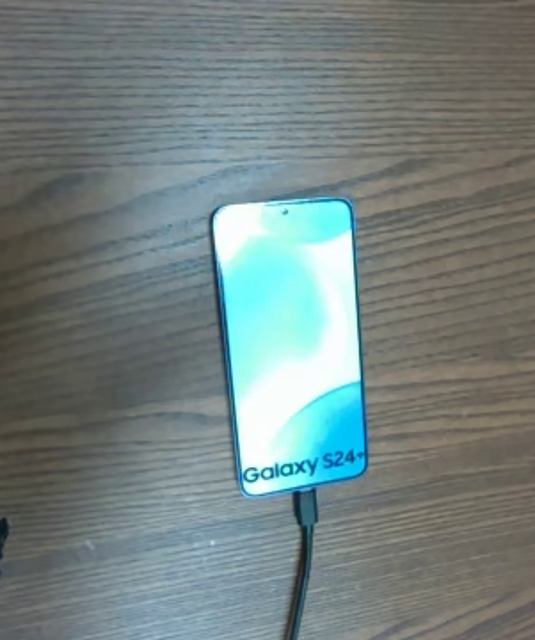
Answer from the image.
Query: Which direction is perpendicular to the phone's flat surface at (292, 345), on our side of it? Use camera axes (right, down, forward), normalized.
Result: (0.22, 0.15, -0.96)
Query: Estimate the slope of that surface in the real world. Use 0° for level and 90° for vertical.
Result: 1 deg
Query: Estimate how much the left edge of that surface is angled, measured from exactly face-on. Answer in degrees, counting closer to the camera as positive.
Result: 15
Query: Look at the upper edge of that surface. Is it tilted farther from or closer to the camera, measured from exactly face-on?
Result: Closer
